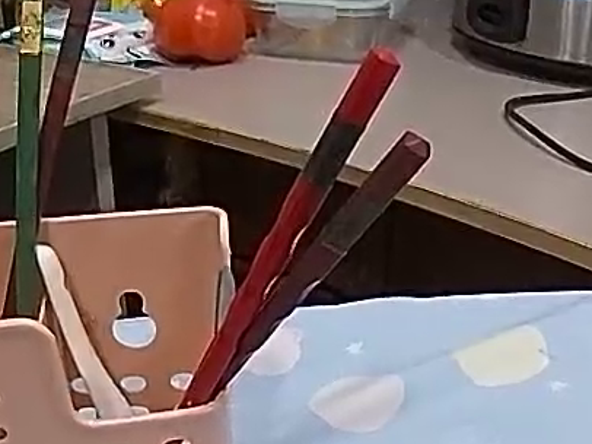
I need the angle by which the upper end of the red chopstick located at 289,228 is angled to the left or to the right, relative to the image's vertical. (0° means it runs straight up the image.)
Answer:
Right by 29 deg.
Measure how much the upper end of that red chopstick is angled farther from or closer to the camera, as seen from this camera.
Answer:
Closer by 32 deg.
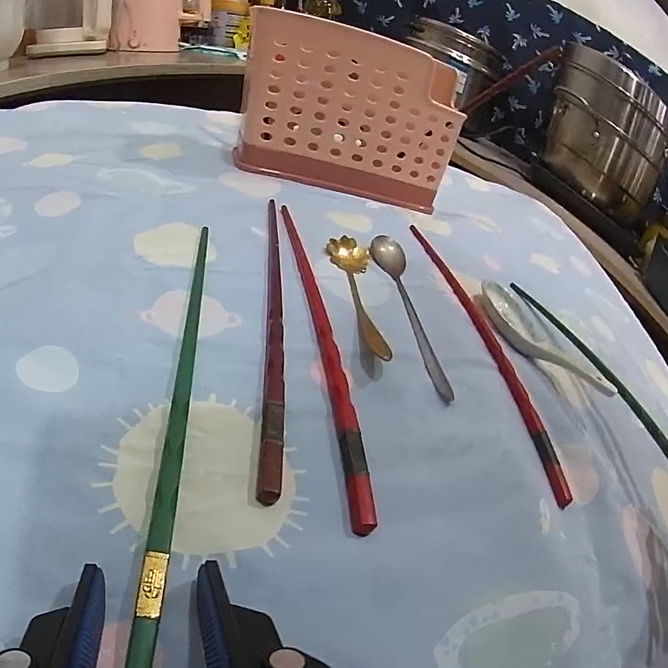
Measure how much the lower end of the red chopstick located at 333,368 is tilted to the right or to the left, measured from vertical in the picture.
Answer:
Right by 14 deg.
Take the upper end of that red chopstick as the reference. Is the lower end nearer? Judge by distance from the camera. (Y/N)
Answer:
Y
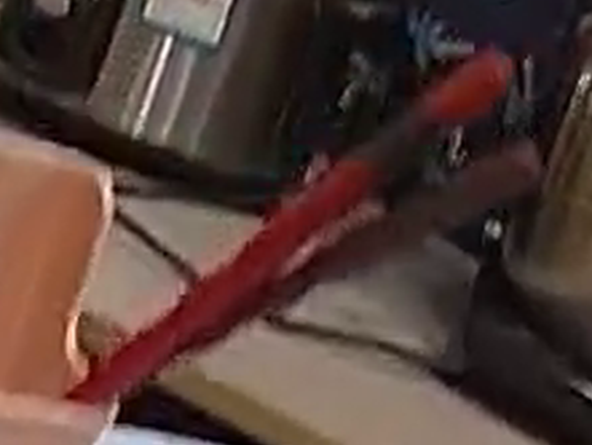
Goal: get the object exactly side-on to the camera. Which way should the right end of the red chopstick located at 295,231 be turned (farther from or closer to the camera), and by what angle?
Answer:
Turn it farther from the camera by 3 deg.
